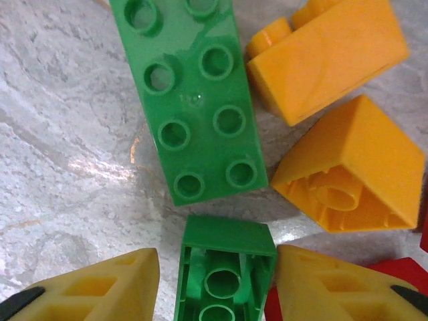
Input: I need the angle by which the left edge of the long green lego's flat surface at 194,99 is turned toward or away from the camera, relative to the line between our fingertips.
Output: Away by 1 degree
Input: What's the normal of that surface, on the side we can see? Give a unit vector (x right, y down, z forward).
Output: [-0.01, 0.28, -0.96]
